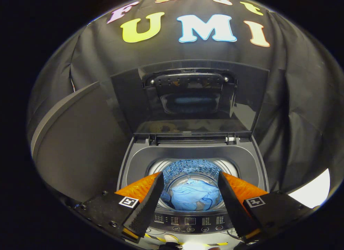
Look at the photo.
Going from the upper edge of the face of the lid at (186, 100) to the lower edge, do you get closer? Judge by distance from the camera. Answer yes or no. no
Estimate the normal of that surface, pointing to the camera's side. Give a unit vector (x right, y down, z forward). x=-0.13, y=0.62, z=-0.77
